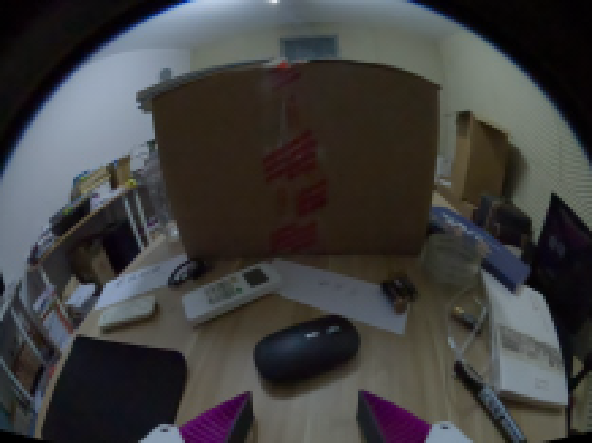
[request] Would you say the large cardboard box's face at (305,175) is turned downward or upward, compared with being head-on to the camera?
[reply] down
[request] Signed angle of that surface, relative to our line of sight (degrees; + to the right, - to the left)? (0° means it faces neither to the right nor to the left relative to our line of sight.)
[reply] 0
